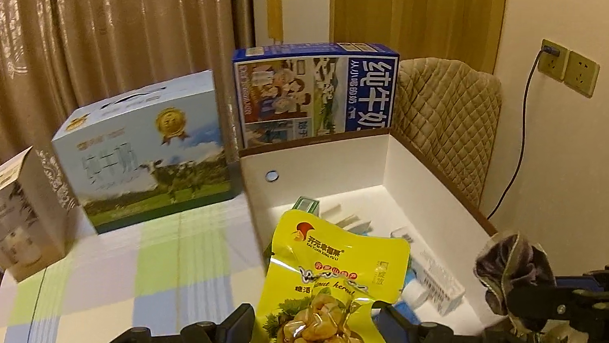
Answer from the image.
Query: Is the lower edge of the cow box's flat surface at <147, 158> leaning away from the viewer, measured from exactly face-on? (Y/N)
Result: Y
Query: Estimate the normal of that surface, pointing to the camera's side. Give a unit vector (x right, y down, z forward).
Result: [0.31, 0.51, -0.80]
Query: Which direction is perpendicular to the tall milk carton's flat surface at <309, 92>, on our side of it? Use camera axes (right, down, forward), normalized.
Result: [0.15, 0.54, -0.83]
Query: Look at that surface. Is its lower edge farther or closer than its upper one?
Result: farther
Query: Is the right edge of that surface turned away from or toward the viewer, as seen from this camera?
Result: away from the viewer
